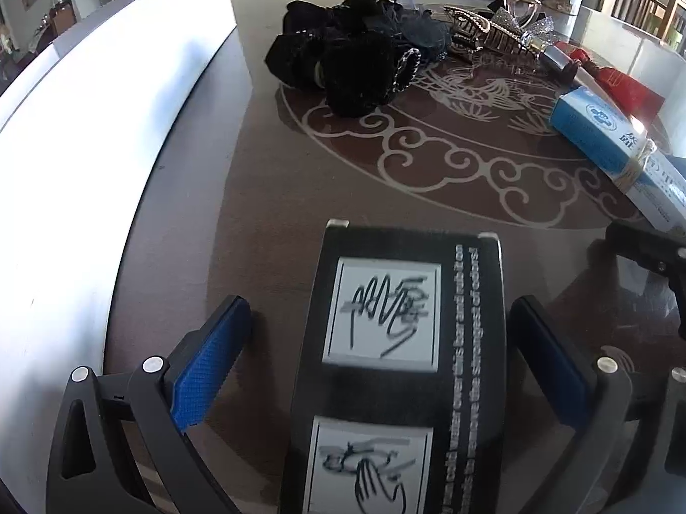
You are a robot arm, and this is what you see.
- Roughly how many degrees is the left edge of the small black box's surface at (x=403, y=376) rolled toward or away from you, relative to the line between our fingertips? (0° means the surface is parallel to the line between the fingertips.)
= 2° away
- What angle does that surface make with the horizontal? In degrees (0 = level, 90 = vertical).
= 0°
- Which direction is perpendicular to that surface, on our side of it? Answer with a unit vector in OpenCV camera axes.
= x=-0.11, y=-0.44, z=-0.89
